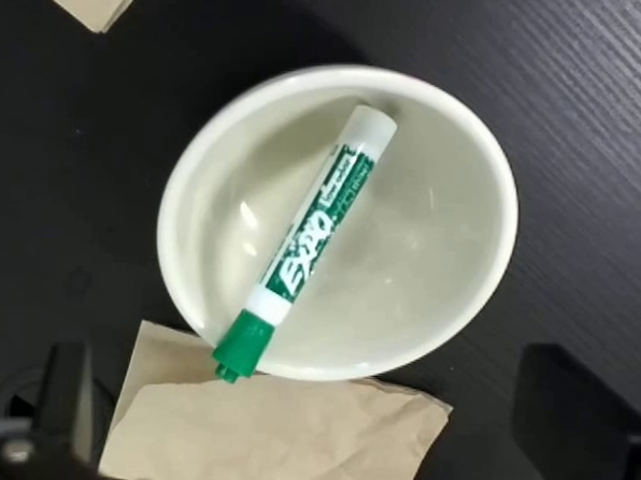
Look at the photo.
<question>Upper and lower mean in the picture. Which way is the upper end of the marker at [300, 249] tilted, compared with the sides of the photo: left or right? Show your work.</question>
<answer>Ends: upper [381, 112]; lower [223, 380]
Result: right</answer>
